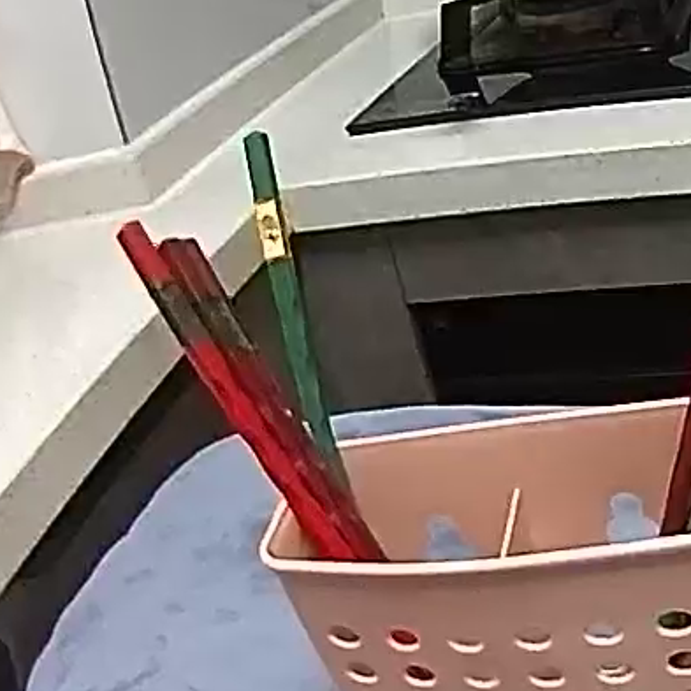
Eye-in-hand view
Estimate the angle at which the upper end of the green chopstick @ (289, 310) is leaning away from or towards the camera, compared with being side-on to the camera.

2° towards the camera.

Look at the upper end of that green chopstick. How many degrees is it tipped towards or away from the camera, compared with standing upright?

19° away from the camera.

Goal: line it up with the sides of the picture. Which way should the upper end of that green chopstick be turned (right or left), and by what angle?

Turn it 13° right.

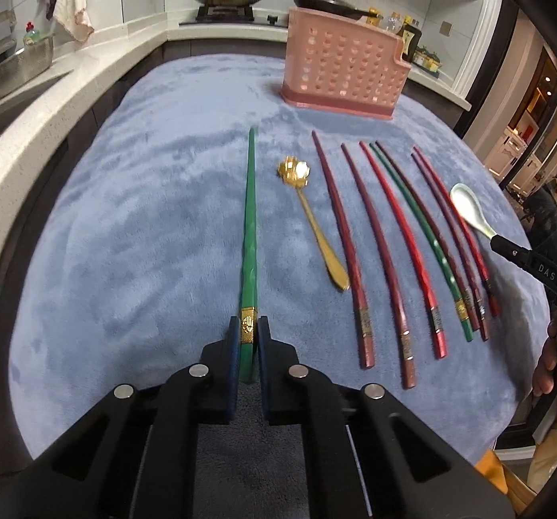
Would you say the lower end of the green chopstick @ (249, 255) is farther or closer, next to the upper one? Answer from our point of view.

Closer.

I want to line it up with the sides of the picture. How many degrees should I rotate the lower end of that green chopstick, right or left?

Turn it 1° right.

